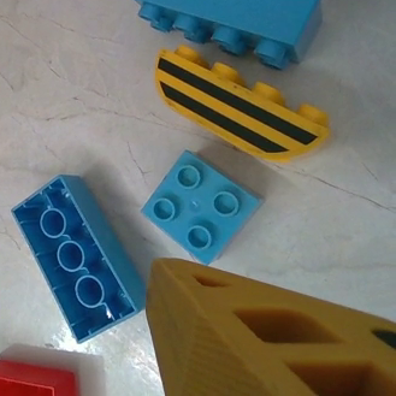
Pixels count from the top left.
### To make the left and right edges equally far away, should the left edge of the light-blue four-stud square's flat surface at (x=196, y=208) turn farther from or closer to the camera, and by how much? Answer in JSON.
{"turn": "closer", "degrees": 12}

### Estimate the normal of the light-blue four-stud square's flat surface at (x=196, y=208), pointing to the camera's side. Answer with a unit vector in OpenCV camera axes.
[-0.21, 0.00, -0.98]

